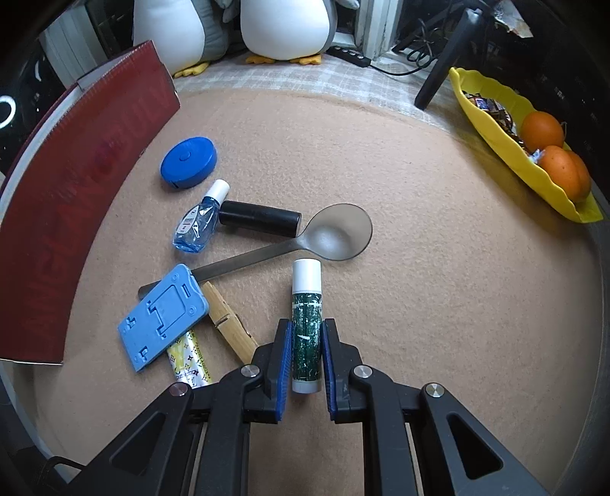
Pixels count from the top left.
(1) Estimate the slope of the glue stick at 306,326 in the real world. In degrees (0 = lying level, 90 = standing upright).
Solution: 0 deg
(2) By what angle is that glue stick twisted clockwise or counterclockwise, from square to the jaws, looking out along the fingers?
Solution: 1 deg clockwise
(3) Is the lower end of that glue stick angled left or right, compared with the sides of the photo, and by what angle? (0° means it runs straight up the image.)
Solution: 1 deg left
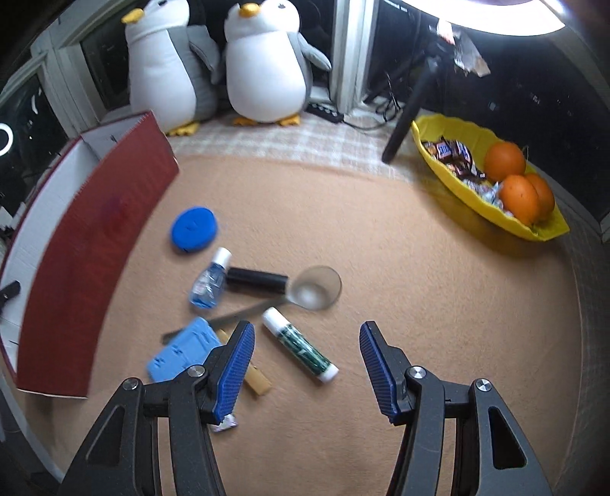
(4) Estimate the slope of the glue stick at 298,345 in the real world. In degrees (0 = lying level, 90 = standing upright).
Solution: 0 deg
